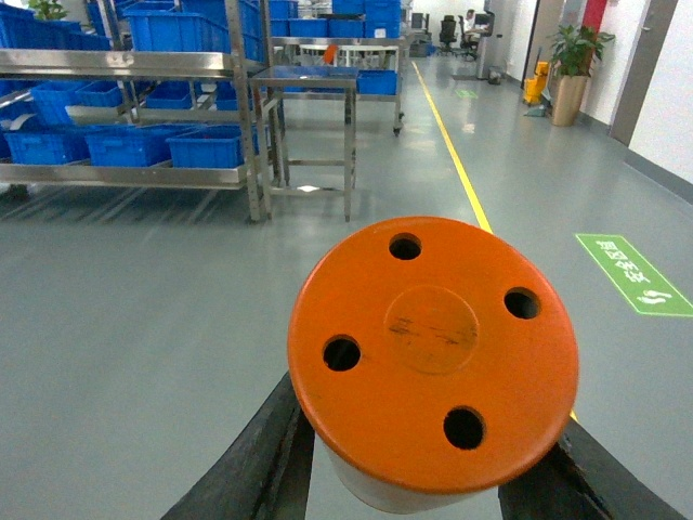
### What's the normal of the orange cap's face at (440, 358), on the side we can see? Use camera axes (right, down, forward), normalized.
x=-0.02, y=-0.23, z=-0.97

